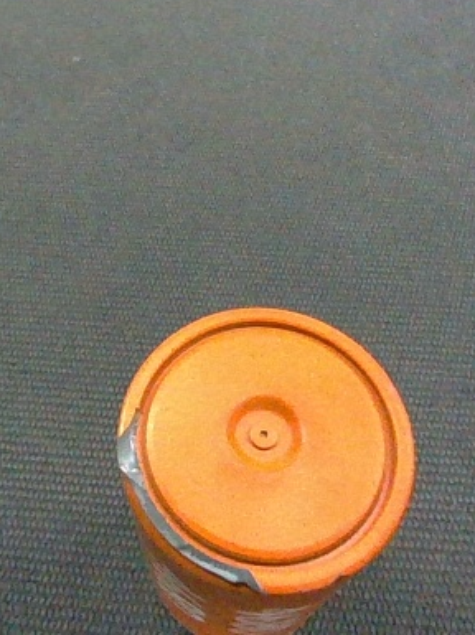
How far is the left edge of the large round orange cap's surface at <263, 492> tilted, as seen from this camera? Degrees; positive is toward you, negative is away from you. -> 7
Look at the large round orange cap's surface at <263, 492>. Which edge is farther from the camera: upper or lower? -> The upper edge.
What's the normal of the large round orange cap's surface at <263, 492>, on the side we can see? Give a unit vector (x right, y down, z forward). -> x=0.08, y=-0.50, z=-0.86
